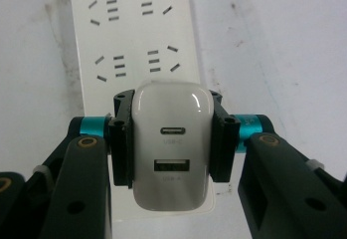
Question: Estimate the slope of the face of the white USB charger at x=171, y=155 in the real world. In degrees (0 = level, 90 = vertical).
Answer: 11 degrees

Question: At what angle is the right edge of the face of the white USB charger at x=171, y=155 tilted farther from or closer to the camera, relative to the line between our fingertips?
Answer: 2 degrees closer

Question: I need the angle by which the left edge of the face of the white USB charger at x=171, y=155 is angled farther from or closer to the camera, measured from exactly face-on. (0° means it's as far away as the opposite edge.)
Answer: 4 degrees closer

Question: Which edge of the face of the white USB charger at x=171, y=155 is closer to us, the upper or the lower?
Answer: upper

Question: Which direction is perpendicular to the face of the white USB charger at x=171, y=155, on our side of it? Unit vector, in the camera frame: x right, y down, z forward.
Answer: (0.08, 0.19, -0.98)

